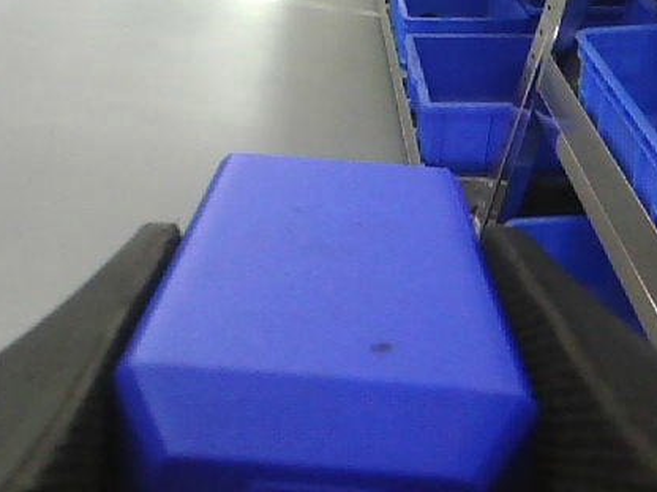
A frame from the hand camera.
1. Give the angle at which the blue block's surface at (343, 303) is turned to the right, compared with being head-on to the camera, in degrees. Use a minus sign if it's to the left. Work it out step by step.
Normal (right, down, forward): [0.06, -0.85, -0.53]
Result: 7
